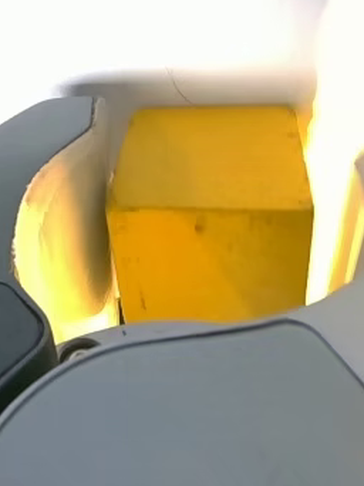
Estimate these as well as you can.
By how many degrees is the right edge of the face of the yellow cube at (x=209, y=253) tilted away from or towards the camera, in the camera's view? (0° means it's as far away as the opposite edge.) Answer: 0°
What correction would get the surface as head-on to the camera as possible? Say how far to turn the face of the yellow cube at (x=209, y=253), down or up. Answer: Turn it 39° up
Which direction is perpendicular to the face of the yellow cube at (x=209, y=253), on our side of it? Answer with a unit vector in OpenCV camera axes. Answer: [-0.04, 0.62, -0.78]
